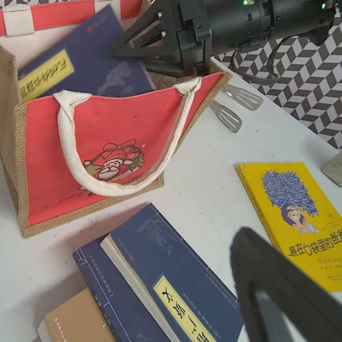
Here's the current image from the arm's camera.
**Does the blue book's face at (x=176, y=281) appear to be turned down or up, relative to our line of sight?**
Up

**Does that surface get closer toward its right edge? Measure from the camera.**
No

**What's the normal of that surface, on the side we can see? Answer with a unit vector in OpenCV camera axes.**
x=0.41, y=-0.63, z=-0.66

